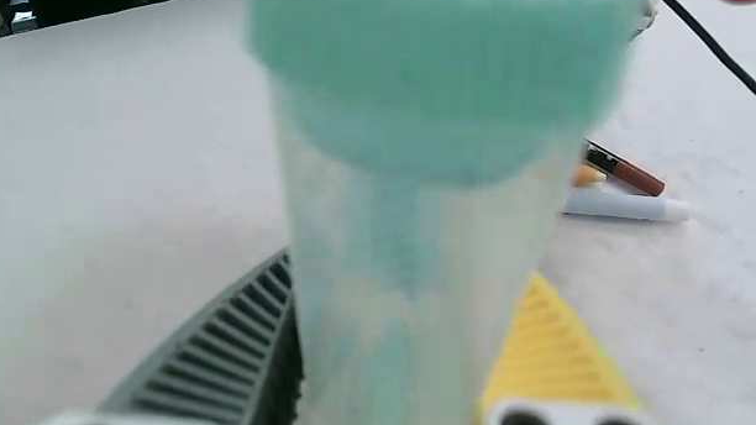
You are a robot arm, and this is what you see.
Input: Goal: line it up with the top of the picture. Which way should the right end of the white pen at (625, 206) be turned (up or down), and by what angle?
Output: turn it 6 deg up
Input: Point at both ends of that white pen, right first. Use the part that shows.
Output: (690, 212) and (565, 200)
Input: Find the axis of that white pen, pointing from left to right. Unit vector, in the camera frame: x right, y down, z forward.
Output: [0.99, 0.10, -0.12]
